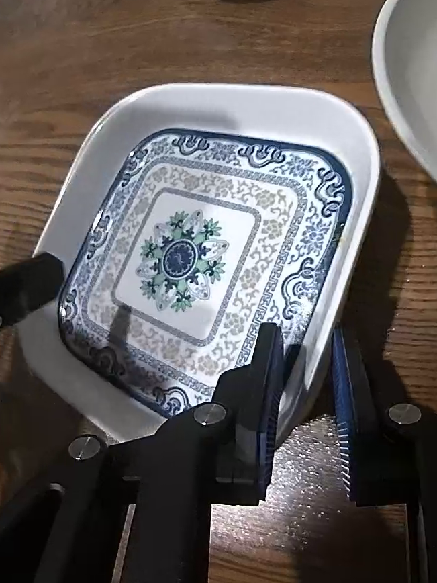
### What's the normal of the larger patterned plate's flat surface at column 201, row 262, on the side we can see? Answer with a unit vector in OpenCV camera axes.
x=-0.42, y=-0.21, z=-0.88

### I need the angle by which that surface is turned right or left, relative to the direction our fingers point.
16° left

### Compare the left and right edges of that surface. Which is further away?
the left edge

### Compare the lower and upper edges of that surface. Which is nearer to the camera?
the lower edge

